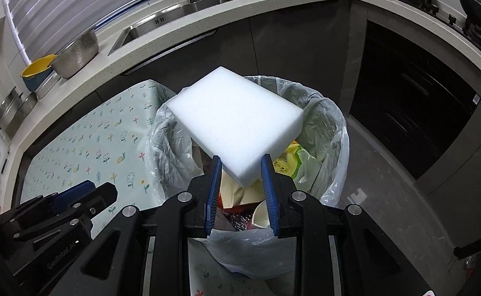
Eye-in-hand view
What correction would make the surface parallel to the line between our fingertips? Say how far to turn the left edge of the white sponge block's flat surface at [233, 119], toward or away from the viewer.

Turn it 9° toward the viewer

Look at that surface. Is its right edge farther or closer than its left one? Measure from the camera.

Closer

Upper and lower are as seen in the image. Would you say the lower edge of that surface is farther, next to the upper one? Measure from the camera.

No

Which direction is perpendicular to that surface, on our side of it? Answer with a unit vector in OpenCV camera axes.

x=-0.16, y=-0.47, z=-0.87

